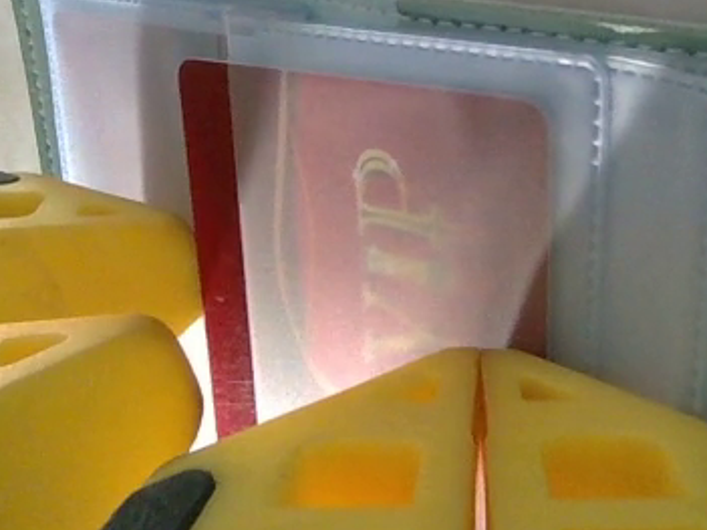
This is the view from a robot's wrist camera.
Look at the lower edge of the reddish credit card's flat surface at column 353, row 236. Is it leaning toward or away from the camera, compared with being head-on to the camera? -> Away
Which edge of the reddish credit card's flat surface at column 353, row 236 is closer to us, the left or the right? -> Right
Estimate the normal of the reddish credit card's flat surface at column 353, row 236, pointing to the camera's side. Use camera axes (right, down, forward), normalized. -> x=-0.60, y=0.37, z=-0.72
